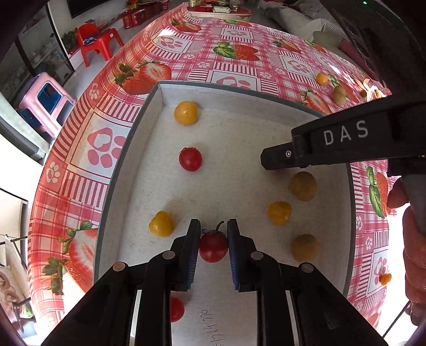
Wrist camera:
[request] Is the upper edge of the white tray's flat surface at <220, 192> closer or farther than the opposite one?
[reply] Farther
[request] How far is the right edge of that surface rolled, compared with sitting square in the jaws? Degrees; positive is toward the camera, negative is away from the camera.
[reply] -3
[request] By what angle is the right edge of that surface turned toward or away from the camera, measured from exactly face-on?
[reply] 6° away
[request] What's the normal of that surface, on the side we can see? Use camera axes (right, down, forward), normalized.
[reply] x=0.05, y=-0.38, z=-0.92
